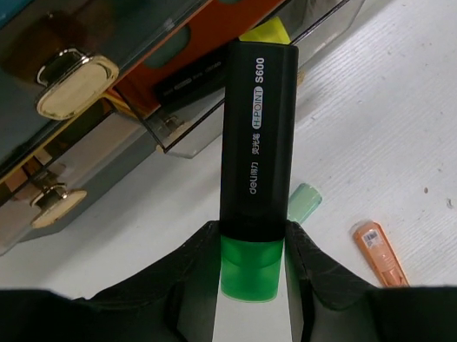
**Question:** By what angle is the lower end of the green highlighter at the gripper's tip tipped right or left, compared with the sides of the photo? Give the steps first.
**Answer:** Ends: lower (251, 301); upper (260, 42)
Result: Left by 2°.

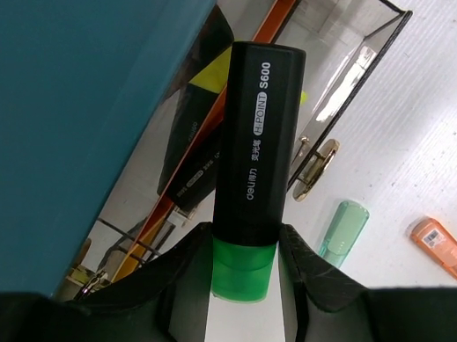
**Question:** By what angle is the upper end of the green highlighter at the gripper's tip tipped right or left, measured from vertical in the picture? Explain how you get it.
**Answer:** Ends: upper (273, 44); lower (235, 301)
Result: Right by 8°.

